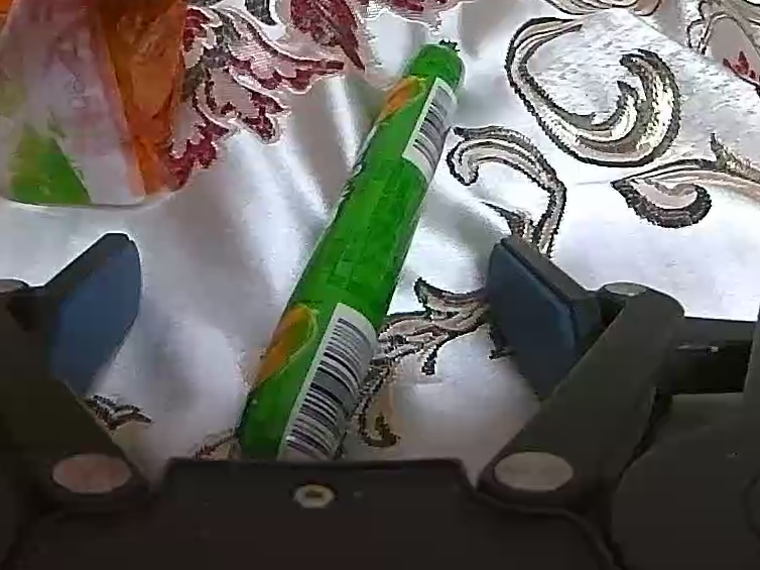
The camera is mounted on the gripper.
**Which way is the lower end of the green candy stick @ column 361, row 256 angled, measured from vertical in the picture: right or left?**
left

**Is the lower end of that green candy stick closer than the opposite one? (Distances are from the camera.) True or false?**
true

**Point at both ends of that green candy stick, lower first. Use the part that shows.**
column 274, row 467 and column 443, row 41

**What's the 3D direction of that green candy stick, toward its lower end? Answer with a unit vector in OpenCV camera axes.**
(-0.25, 0.71, -0.66)

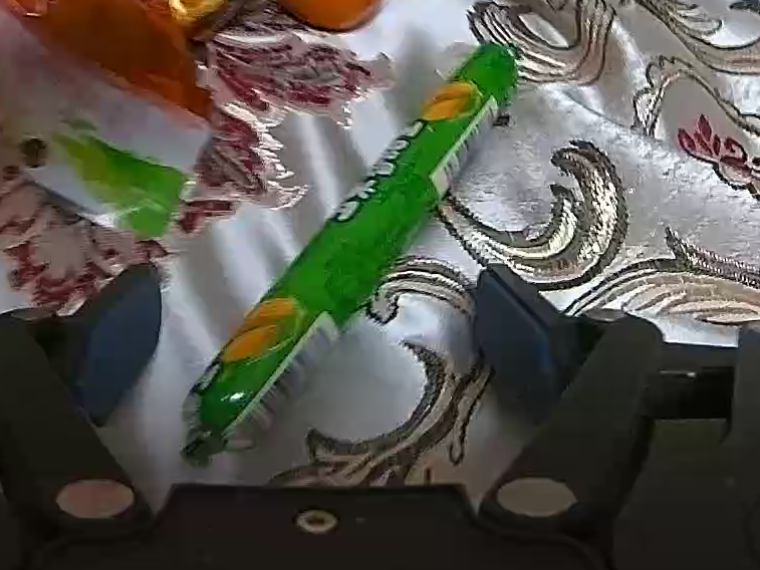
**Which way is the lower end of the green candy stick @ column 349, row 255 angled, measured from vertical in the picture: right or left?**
left

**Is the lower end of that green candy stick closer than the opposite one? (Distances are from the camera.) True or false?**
true

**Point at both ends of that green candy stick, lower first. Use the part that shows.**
column 186, row 455 and column 504, row 47

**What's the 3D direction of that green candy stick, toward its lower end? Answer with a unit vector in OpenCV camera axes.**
(-0.51, 0.71, -0.49)

